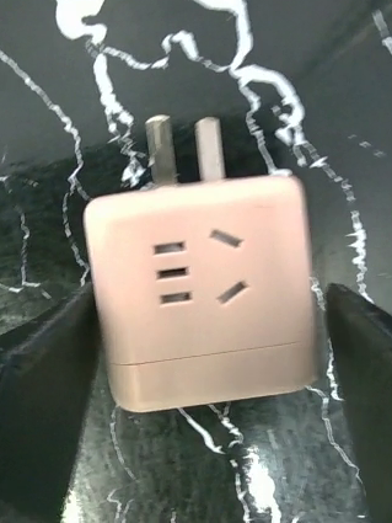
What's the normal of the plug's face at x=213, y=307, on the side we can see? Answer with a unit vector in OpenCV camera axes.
x=0.00, y=0.15, z=-0.99
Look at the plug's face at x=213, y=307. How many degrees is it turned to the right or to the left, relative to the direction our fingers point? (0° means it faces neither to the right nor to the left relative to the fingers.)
4° right
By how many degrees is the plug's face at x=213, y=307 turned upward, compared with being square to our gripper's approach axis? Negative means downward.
44
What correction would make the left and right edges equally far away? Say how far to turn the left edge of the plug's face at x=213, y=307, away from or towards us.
turn it 2° away from us
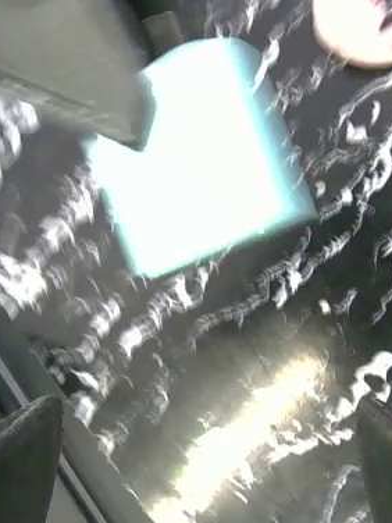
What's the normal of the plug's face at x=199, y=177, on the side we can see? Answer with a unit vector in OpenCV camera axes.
x=-0.40, y=0.11, z=-0.91
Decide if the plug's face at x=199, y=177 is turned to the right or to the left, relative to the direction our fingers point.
left
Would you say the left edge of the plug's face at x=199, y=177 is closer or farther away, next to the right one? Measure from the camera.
farther away
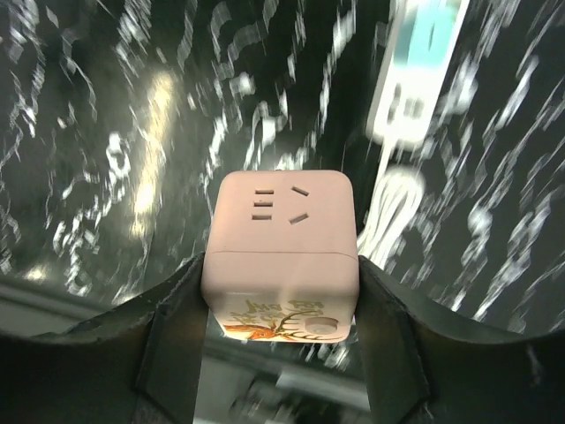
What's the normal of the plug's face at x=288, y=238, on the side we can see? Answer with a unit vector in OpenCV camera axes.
x=-0.06, y=-0.61, z=-0.79
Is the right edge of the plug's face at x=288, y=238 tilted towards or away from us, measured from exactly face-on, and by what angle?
3° towards
